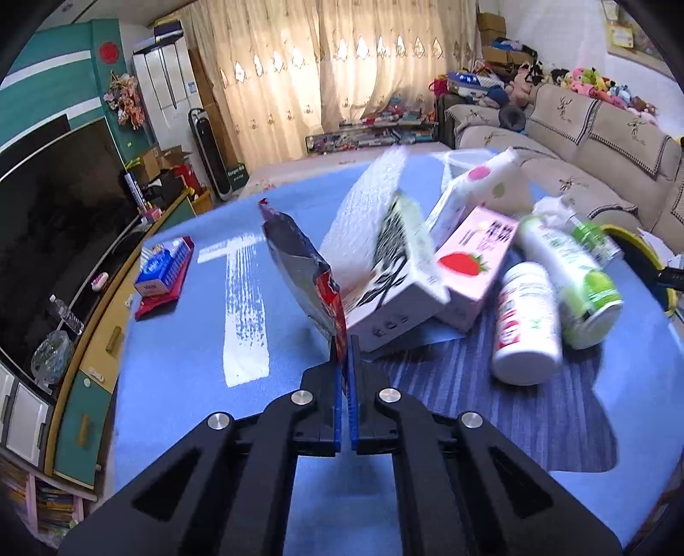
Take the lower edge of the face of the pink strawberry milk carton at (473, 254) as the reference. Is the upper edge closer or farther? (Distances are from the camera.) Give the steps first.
Normal (right, down, forward): x=-0.11, y=-0.71, z=-0.69
Result: Farther
